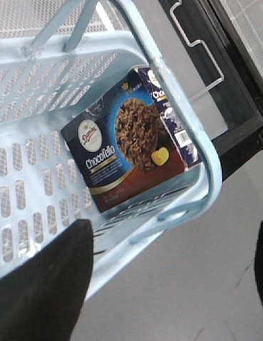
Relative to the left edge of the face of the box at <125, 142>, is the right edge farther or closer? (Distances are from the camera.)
closer

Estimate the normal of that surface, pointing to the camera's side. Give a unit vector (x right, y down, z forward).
x=-0.63, y=0.22, z=-0.75

